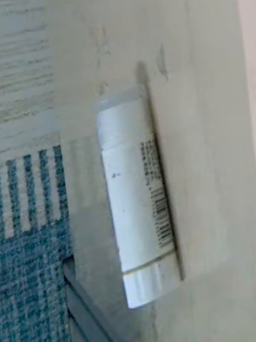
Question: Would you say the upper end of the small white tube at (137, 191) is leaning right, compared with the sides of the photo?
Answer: No

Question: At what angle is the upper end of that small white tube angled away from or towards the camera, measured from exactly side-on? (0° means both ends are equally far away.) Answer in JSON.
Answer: {"direction": "towards", "degrees": 1}

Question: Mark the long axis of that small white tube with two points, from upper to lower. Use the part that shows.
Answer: (118, 93) and (158, 296)

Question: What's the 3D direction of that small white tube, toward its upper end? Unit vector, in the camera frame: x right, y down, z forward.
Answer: x=-0.29, y=-0.96, z=0.01

